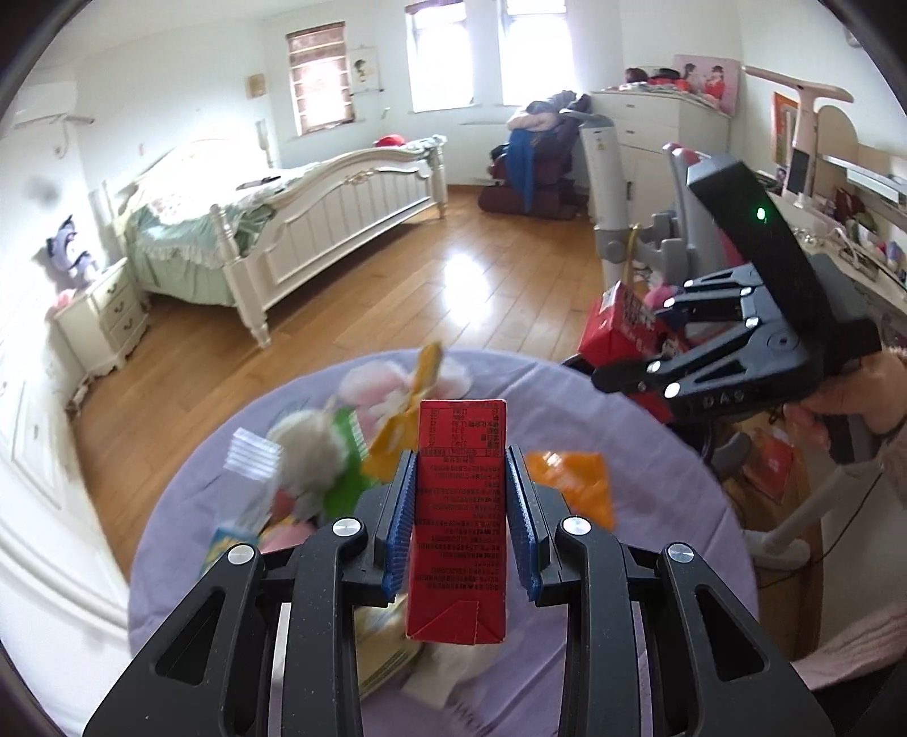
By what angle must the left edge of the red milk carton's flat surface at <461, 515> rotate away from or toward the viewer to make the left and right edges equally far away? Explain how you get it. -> Normal (right, down, forward): x=-0.11, y=-0.42, z=-0.90
Result: Turn it 5° toward the viewer.
